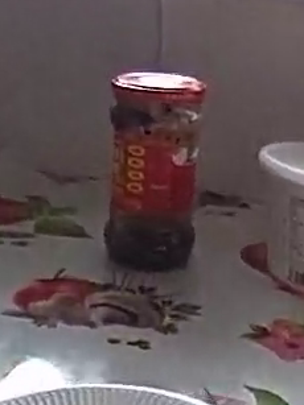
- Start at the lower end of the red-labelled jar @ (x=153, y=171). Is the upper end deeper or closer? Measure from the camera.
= closer
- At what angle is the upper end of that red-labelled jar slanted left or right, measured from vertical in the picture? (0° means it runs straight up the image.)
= right by 5 deg
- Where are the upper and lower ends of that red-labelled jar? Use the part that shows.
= (x=162, y=72) and (x=144, y=271)
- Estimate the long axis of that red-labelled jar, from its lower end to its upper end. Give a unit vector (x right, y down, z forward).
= [0.09, -0.94, -0.32]
